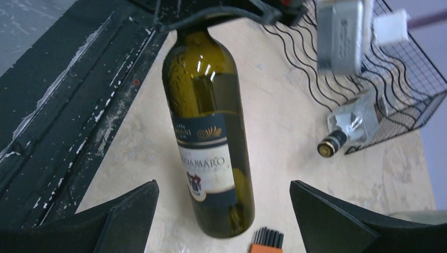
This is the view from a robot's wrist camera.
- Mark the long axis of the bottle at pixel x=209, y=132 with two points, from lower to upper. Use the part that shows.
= x=229, y=237 and x=189, y=26
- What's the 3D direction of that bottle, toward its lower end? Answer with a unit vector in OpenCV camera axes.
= [0.17, 0.96, 0.21]
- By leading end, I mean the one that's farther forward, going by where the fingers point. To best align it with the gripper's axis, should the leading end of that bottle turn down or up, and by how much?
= turn it down by 61°
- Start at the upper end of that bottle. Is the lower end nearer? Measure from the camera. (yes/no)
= no
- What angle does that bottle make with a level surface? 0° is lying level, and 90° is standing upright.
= 28°
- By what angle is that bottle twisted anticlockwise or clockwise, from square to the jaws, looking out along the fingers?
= anticlockwise by 11°
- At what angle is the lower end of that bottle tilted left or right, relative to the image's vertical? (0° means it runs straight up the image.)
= right by 11°
